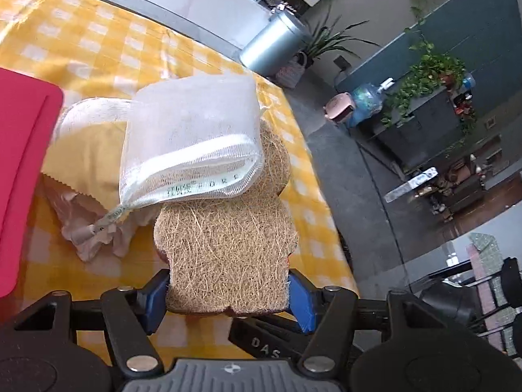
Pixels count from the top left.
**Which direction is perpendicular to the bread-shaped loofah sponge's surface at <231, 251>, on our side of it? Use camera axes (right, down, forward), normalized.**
x=0.24, y=-0.36, z=-0.90

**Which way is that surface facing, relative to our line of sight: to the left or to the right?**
right

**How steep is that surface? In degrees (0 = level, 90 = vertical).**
34 degrees

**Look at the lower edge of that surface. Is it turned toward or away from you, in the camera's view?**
toward

